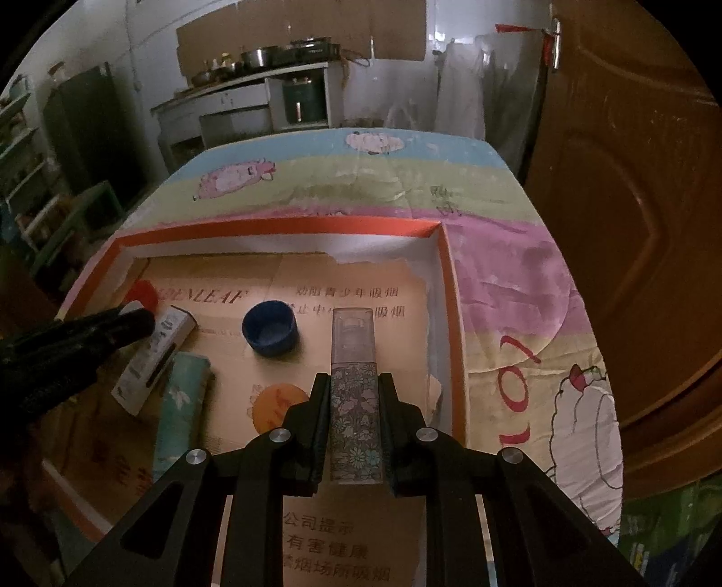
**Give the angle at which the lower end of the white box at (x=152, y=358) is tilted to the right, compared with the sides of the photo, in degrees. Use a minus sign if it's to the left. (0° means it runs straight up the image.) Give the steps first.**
Ends: lower (x=123, y=409); upper (x=185, y=309)
Result: -32

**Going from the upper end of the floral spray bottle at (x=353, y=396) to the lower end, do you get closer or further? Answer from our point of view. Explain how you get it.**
Ends: lower (x=358, y=484); upper (x=349, y=307)
Axis, upper to lower (right, down, forward): (0.06, 0.75, -0.66)
Result: Closer

